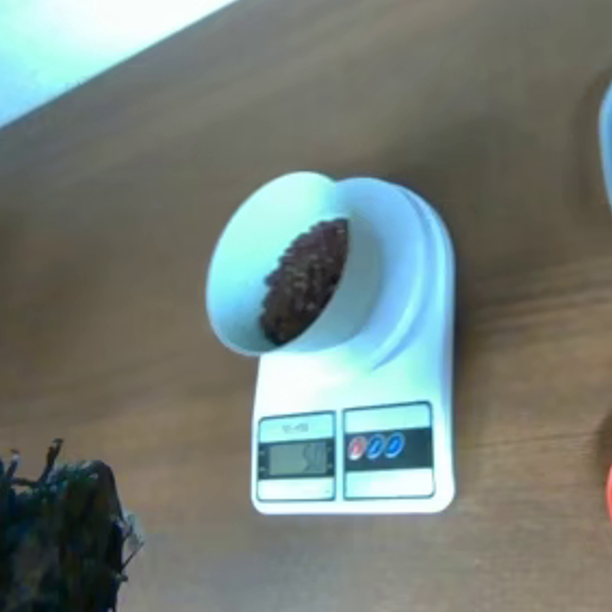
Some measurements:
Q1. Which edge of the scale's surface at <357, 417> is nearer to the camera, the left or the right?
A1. Right

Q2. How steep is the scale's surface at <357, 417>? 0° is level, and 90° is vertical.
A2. 8°

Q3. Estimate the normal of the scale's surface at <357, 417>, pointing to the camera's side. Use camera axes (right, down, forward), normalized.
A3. [-0.67, -0.15, -0.73]

